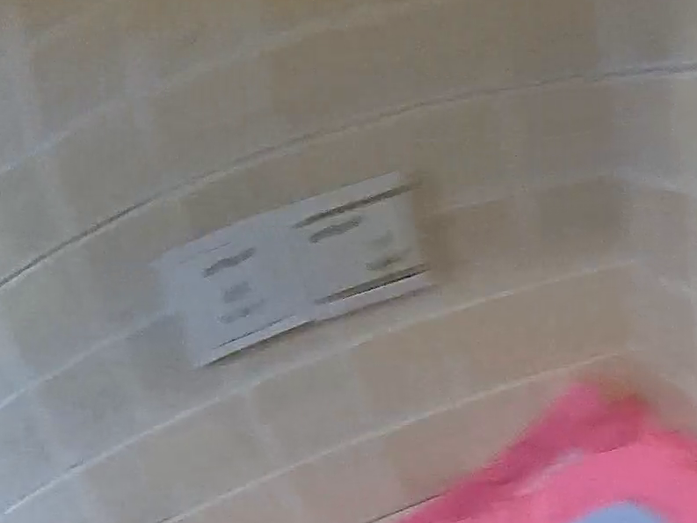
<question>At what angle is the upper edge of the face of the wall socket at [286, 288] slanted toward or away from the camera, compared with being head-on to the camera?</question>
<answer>12° toward.</answer>
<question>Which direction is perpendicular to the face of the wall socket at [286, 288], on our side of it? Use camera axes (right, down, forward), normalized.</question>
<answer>[0.10, 0.16, -0.98]</answer>
